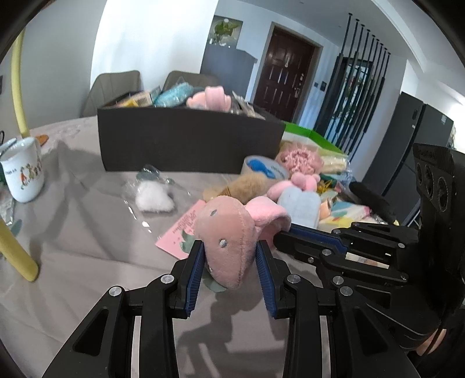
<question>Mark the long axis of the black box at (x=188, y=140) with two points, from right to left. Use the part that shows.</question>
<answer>(x=282, y=147) and (x=95, y=145)</answer>
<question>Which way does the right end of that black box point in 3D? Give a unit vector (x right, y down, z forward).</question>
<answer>(0.95, -0.02, 0.31)</answer>
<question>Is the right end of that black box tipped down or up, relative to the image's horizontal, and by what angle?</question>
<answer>0°</answer>
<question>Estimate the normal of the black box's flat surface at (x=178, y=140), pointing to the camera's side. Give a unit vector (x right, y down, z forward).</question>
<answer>(0.26, 0.62, -0.74)</answer>
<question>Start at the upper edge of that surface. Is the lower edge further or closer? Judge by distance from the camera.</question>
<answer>Further</answer>
